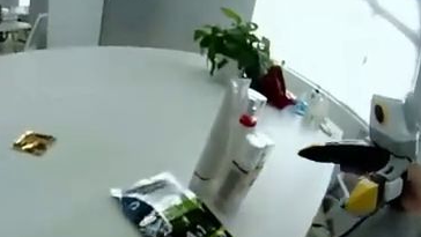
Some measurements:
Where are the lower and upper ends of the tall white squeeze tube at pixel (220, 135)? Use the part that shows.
(196, 194) and (240, 76)

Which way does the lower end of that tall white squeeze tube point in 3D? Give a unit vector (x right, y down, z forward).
x=-0.32, y=0.89, z=0.34

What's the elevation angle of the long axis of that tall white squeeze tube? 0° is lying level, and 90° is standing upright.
88 degrees

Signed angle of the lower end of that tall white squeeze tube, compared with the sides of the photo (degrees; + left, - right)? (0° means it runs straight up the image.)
21

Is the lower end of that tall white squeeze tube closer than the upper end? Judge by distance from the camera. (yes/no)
no

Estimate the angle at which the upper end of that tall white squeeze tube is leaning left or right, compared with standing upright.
left by 1 degree

